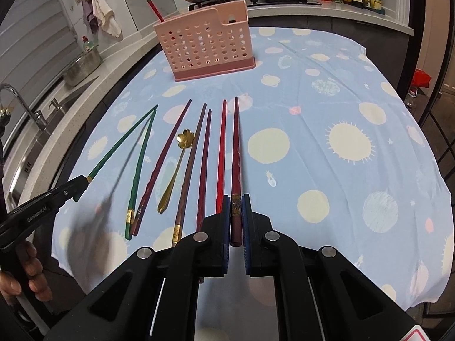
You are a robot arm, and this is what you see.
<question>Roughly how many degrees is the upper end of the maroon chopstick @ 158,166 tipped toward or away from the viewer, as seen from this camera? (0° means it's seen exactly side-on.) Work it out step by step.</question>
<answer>Ends: upper 191,99; lower 133,235
Axis, lower to upper (right, down, forward): [0.19, -0.85, 0.48]
Result: away from the viewer by 28 degrees</answer>
